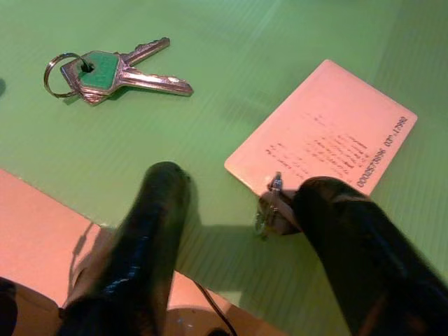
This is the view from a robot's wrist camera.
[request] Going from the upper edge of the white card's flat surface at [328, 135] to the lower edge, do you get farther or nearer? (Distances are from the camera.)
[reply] Nearer
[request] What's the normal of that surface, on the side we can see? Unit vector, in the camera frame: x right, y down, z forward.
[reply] [0.05, -0.41, -0.91]
